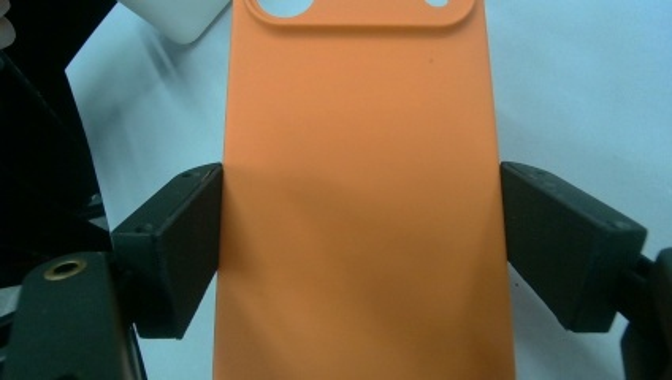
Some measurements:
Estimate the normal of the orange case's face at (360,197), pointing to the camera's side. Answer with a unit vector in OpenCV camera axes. [0.02, -0.12, -0.99]
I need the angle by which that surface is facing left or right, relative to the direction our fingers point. 1 degree right
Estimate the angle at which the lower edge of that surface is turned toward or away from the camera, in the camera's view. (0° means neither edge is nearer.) 6 degrees toward
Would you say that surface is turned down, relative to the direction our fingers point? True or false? False
